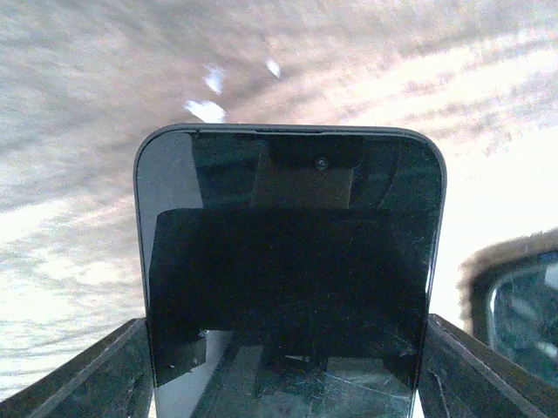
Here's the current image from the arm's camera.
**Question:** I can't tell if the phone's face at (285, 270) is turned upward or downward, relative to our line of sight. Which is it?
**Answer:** downward

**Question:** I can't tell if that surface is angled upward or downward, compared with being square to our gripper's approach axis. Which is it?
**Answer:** upward

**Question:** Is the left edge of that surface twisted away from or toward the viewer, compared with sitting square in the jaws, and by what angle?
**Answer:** 2° away from the viewer

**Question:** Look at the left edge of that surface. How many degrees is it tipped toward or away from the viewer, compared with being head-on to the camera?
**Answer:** 1° away from the viewer

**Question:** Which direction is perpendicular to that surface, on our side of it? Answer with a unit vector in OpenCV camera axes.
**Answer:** (-0.04, 0.20, -0.98)

